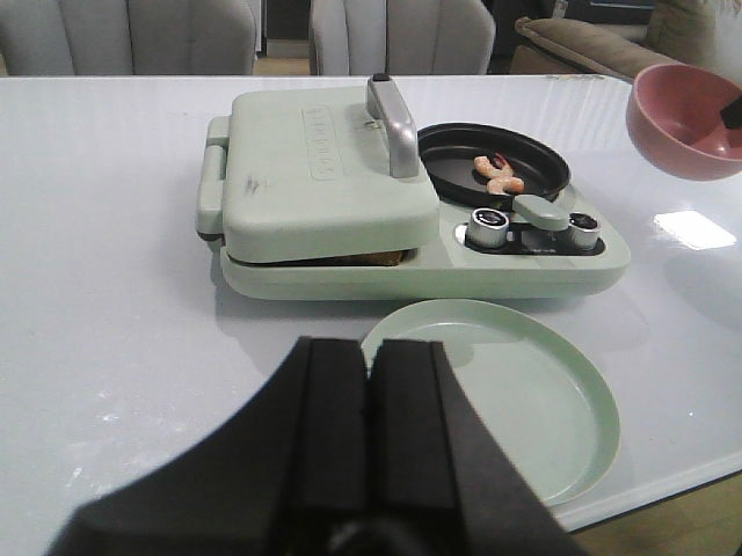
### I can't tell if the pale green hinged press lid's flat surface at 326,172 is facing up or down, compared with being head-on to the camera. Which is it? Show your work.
Normal (right, down, forward): (-0.01, -0.75, -0.66)
Result: Up

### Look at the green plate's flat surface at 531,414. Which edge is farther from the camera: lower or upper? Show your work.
Normal (right, down, forward): (0.09, -0.78, -0.62)
Result: Upper

